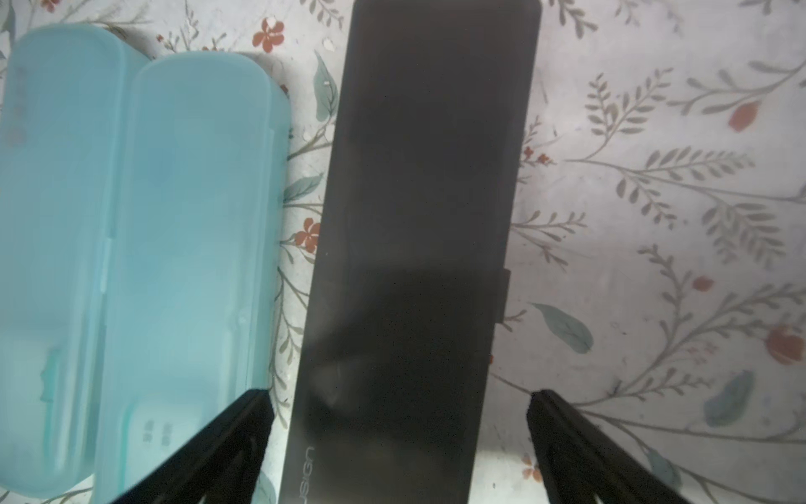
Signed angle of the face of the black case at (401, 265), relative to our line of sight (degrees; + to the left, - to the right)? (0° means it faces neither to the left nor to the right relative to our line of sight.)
7
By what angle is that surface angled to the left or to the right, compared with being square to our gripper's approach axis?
9° left
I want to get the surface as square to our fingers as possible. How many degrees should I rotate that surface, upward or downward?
turn it 28° down
